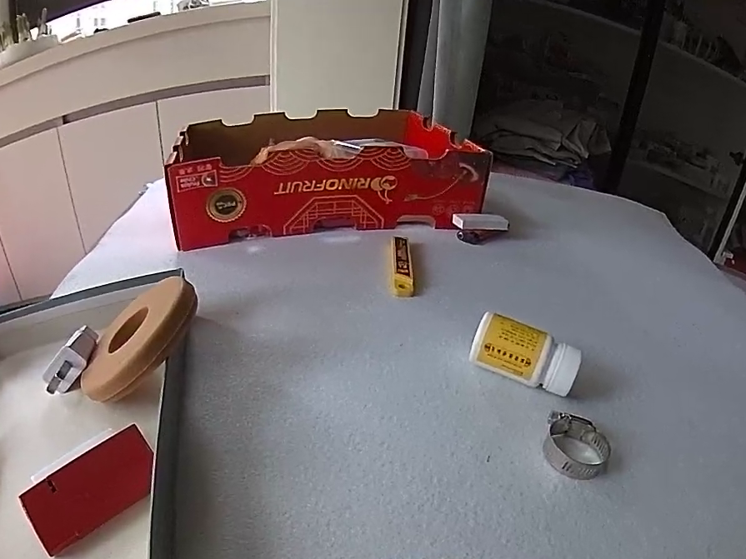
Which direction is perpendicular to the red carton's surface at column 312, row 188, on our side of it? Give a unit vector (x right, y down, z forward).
(0.24, 0.48, -0.84)
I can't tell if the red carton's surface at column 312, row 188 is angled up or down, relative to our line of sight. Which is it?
down
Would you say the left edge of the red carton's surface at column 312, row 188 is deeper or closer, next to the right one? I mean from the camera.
closer
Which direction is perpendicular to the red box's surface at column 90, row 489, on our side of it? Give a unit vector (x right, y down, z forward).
(0.39, -0.64, -0.66)
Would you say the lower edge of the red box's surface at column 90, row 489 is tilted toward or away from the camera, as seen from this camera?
toward
